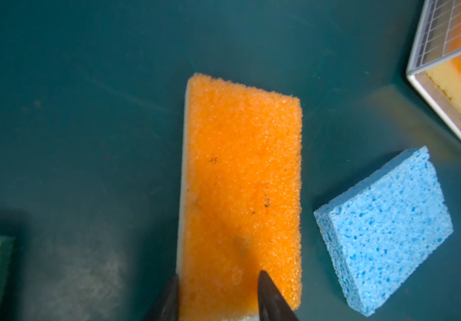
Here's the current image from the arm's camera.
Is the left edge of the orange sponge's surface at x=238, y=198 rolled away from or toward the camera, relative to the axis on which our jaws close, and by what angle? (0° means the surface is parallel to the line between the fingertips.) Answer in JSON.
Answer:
{"direction": "toward", "degrees": 18}
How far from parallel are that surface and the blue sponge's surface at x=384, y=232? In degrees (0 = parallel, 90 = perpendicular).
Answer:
2 degrees
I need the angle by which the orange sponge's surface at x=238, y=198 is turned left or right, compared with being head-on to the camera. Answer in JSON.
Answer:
{"direction": "right", "degrees": 25}
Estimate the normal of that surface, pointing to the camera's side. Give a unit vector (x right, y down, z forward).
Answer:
(0.38, -0.15, -0.91)
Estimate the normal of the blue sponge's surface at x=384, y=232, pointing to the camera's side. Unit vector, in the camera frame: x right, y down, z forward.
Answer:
(0.36, -0.14, -0.92)
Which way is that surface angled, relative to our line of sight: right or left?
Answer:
right
